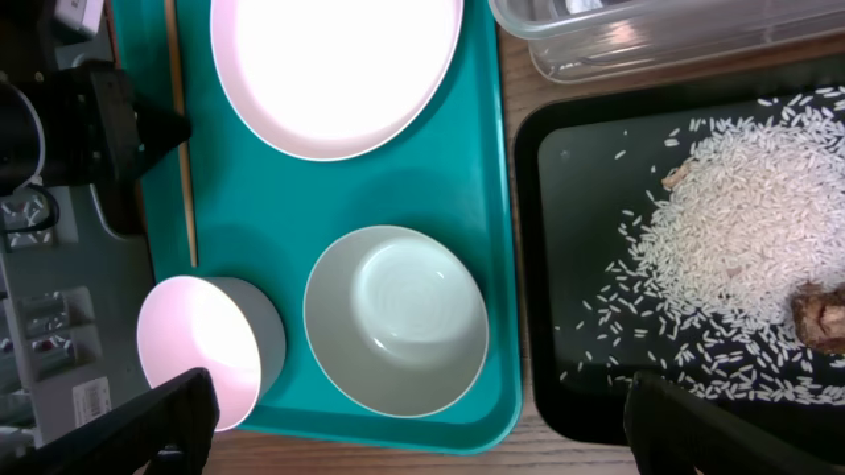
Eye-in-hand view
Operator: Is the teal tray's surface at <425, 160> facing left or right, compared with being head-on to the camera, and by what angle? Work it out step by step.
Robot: Normal (right, down, forward): (-0.33, 0.12, -0.94)
Result: 19 degrees left
